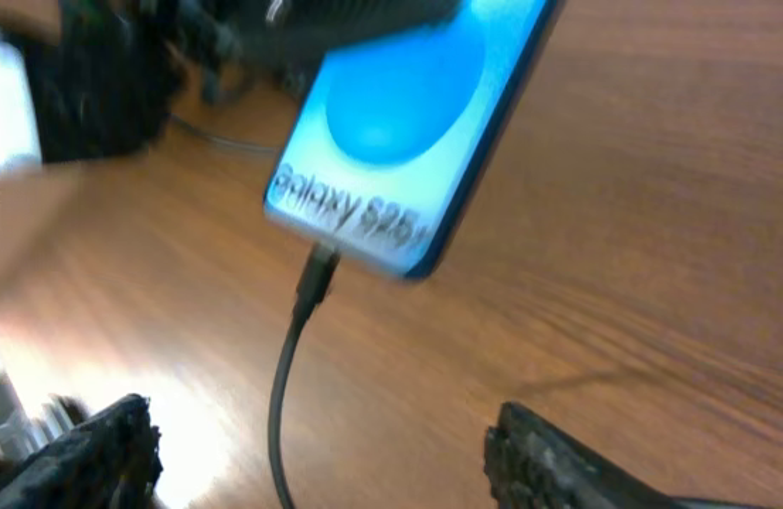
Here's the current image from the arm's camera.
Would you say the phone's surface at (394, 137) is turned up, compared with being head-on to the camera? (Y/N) Y
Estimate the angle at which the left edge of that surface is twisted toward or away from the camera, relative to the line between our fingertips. 37 degrees away
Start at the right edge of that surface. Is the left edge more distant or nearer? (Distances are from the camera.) more distant
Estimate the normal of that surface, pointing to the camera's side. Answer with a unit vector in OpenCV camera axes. [-0.49, -0.20, -0.85]
